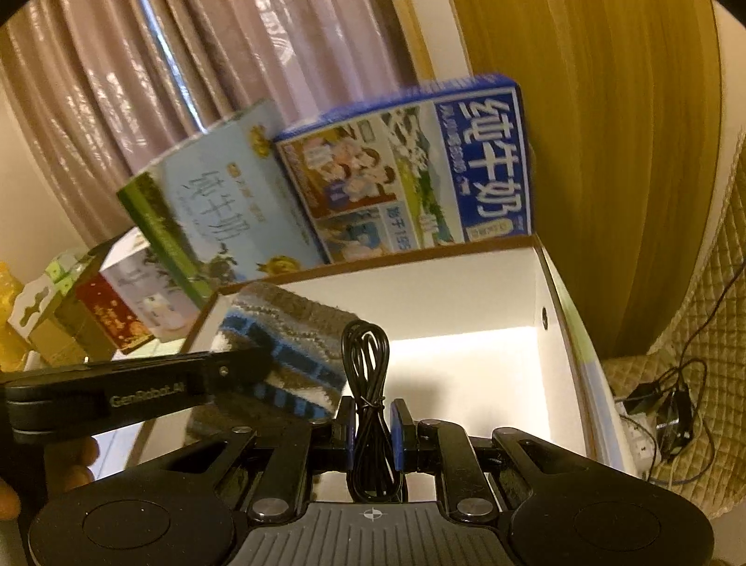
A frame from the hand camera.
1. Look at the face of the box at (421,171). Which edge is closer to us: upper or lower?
the upper edge
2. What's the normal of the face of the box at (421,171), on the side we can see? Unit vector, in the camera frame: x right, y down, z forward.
x=-0.12, y=0.64, z=-0.76
